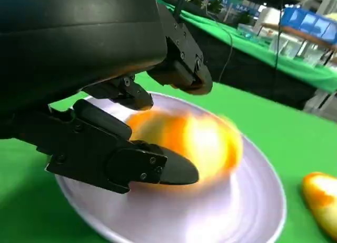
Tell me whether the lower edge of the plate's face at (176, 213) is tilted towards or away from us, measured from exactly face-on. towards
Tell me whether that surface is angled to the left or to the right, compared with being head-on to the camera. right
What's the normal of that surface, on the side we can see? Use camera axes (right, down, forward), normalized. x=0.30, y=-0.81, z=-0.50
